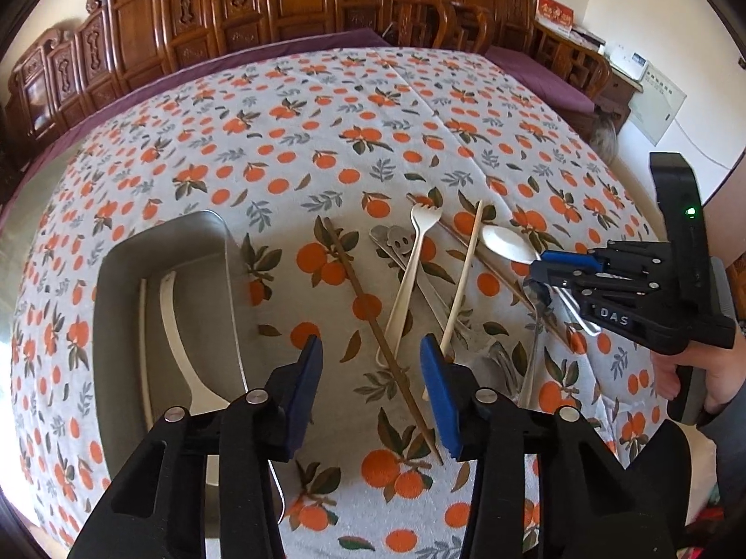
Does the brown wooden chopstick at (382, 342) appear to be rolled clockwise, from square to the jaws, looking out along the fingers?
no
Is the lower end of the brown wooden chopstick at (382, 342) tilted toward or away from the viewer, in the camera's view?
toward the viewer
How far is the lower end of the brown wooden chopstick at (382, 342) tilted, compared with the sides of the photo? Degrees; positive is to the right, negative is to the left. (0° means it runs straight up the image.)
25
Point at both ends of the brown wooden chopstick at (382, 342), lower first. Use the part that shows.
(441, 465) and (326, 217)
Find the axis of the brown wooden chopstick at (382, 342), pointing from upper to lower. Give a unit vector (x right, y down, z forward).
(0.40, 0.83, -0.39)
